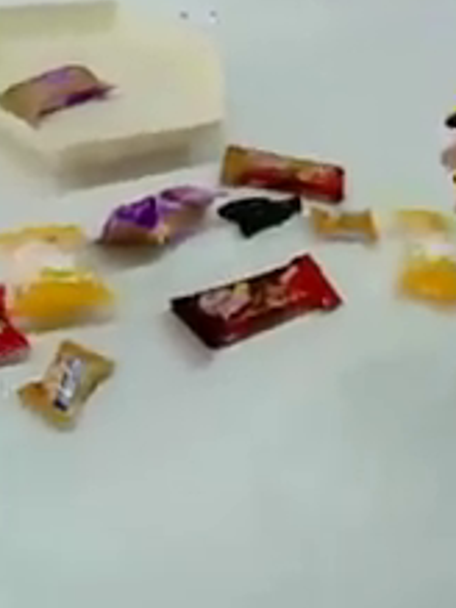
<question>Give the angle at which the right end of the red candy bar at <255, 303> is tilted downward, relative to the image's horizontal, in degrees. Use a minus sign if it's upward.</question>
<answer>-20</answer>
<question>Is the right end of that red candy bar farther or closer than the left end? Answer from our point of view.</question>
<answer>farther</answer>
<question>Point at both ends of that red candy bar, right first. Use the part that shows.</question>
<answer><330, 274> and <178, 330></answer>
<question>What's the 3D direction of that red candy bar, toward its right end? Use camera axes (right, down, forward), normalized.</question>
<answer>[0.83, -0.30, 0.47]</answer>
